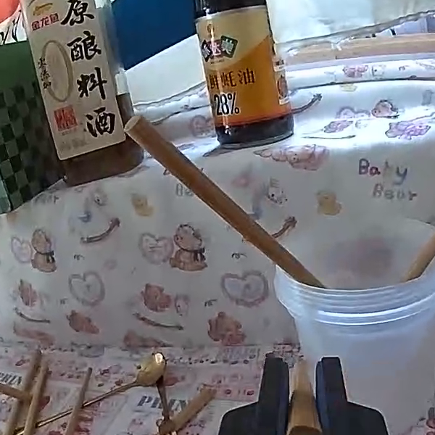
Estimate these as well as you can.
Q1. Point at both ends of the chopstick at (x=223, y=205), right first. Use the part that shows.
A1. (x=318, y=289) and (x=129, y=120)

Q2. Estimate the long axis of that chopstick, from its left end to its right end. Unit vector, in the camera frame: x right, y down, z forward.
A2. [0.63, 0.53, 0.57]

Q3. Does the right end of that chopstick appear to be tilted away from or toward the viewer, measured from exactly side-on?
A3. Away.

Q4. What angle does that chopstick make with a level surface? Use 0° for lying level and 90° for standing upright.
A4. 53°.

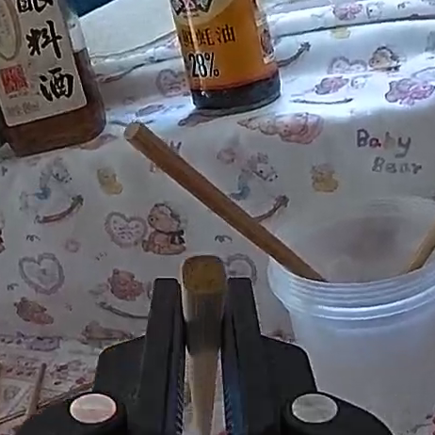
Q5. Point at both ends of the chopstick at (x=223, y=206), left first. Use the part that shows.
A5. (x=127, y=127) and (x=319, y=283)

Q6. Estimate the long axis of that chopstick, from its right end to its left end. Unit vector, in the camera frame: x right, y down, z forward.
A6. [-0.58, -0.45, -0.68]

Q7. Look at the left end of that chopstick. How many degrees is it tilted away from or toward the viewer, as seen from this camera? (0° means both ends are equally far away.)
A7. Toward by 45°.

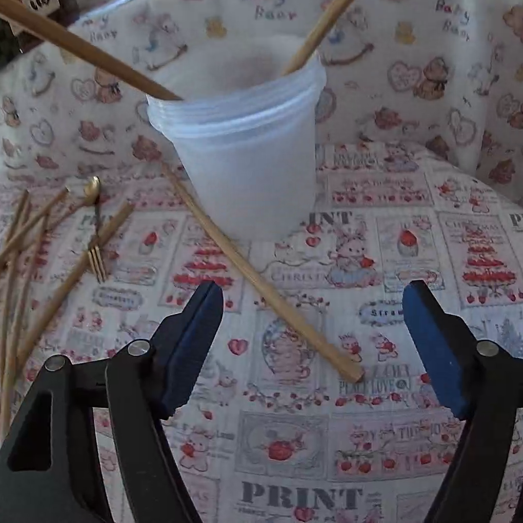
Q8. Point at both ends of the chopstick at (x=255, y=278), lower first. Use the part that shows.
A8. (x=359, y=380) and (x=161, y=165)

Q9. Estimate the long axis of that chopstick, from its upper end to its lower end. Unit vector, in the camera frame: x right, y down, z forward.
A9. [0.58, 0.59, -0.56]

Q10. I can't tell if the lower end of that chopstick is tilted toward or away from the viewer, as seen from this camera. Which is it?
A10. Toward.

